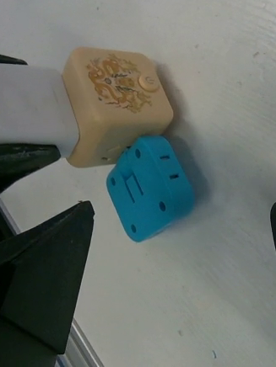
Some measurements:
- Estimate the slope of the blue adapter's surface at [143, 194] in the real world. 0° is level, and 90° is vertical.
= 4 deg
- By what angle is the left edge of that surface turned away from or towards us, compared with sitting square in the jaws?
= 44 deg away
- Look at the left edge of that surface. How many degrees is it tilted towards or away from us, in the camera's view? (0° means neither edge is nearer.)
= 52 deg away
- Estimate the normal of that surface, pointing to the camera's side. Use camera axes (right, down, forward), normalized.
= [-0.79, 0.15, -0.60]
